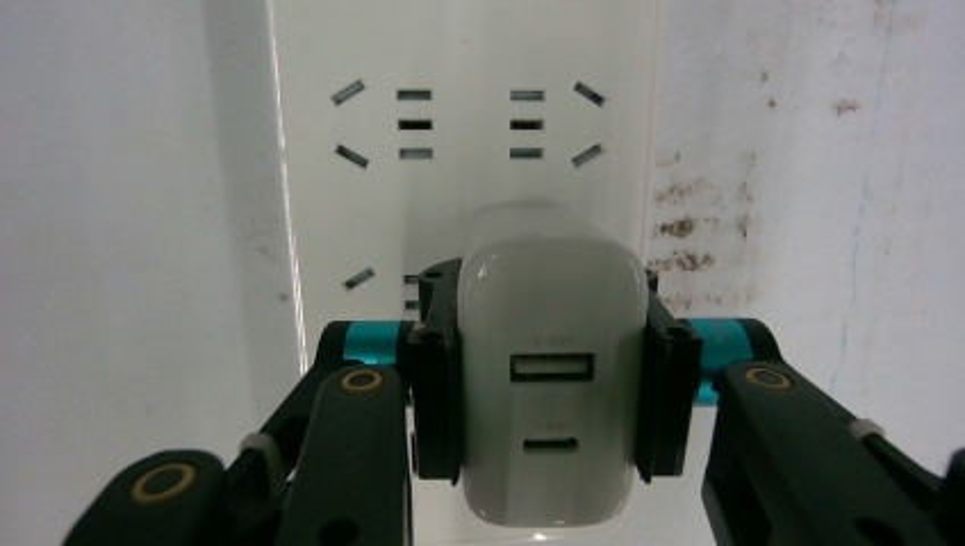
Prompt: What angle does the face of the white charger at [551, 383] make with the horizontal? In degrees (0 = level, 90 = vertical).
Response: 4 deg

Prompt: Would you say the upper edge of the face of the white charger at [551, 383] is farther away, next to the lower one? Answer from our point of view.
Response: No

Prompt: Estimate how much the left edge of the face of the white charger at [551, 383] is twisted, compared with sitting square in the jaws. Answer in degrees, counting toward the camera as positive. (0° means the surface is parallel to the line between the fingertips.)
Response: 1

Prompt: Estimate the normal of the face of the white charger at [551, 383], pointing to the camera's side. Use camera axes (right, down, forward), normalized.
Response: x=0.02, y=0.21, z=-0.98

